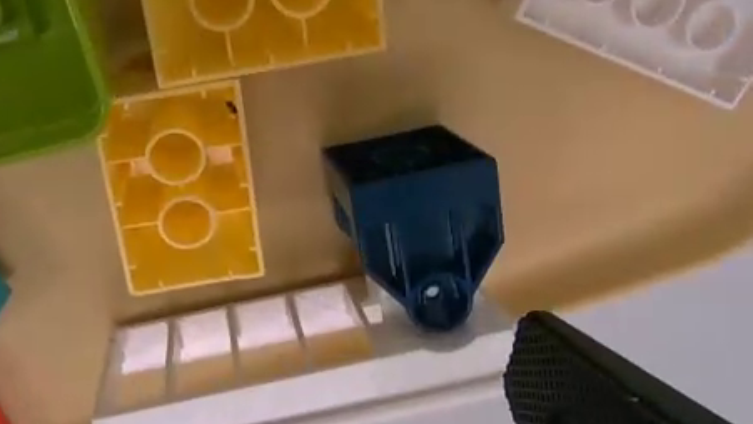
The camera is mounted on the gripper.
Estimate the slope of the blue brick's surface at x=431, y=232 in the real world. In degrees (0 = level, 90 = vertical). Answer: 6 degrees
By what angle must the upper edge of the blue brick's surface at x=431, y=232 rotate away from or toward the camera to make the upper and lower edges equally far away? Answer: turn it away from the camera by 24 degrees
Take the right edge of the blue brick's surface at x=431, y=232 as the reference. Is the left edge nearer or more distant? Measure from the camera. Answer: nearer
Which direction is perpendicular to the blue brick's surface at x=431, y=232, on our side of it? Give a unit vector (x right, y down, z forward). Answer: (0.23, 0.36, -0.91)
